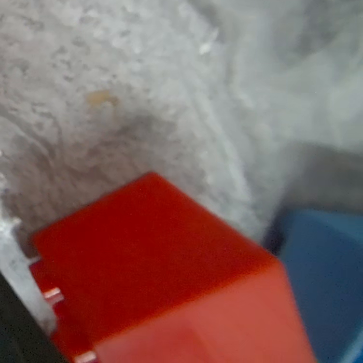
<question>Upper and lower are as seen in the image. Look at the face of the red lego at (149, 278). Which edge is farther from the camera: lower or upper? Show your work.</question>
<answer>Normal (right, down, forward): (0.04, -0.51, -0.86)
Result: Upper</answer>
